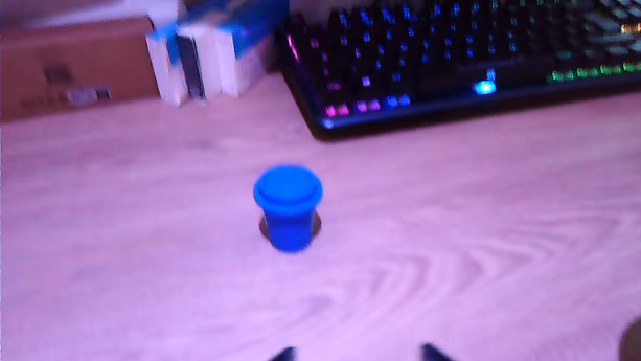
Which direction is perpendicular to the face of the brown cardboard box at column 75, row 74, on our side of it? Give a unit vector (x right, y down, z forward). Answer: x=0.35, y=0.59, z=-0.73
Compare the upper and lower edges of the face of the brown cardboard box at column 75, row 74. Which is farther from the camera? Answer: lower
